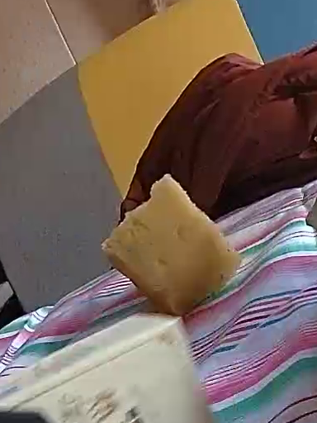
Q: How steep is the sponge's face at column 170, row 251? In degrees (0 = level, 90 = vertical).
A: 88°
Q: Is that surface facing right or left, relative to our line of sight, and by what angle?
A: Right by 24°
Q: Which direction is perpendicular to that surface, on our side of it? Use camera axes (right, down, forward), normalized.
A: [0.38, -0.03, -0.92]
